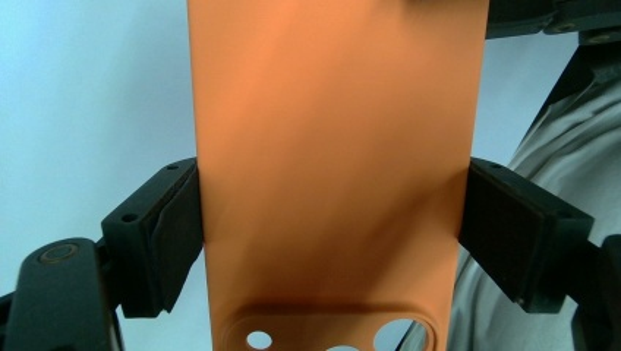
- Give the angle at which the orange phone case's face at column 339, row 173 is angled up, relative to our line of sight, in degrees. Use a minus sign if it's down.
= -13
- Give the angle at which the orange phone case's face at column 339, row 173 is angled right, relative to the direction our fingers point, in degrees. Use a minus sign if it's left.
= 1
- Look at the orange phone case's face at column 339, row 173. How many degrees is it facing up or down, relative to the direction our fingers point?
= 4 degrees up
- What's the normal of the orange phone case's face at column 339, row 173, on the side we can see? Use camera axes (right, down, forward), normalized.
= (0.02, 0.23, -0.97)
